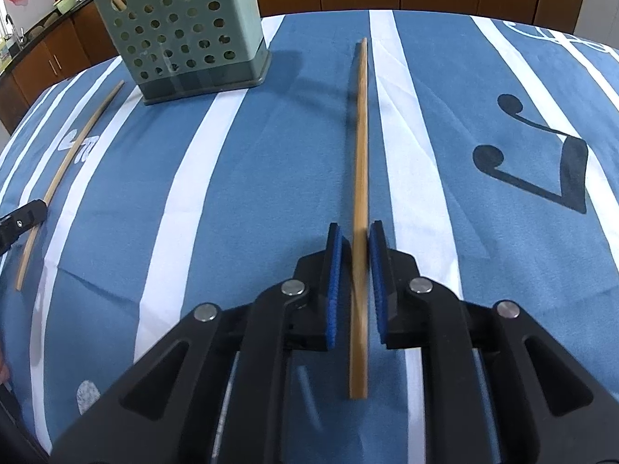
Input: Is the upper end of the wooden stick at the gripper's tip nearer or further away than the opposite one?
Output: further away
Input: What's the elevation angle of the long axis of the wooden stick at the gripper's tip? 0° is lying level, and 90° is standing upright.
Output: 1°
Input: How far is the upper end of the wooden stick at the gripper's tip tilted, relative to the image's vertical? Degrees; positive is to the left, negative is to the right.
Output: -1
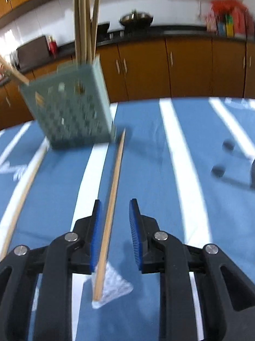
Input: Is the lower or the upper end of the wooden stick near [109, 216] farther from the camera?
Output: the upper end
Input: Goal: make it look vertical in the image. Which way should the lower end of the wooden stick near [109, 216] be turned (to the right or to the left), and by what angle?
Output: turn it to the right by 9°
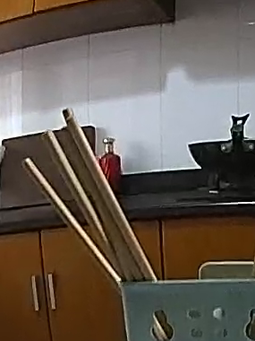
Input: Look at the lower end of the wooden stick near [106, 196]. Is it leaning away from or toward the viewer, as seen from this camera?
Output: away from the viewer
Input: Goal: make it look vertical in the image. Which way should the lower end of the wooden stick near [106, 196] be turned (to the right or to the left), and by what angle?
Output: turn it to the left by 27°
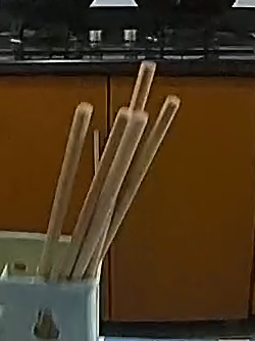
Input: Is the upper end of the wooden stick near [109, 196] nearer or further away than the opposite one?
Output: nearer
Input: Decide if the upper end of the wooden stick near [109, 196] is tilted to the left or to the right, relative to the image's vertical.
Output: to the right
